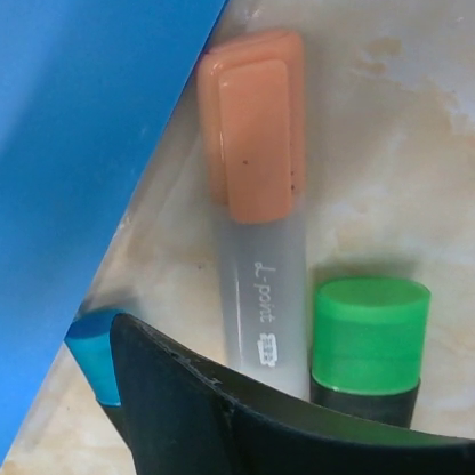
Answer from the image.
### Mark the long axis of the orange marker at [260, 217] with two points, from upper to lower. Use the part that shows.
[253, 33] and [266, 394]

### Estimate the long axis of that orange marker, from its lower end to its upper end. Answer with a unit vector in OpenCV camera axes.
[-0.06, -0.85, -0.53]

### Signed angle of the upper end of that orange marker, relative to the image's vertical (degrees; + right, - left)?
-2

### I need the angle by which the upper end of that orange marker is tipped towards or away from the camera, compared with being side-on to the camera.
34 deg towards

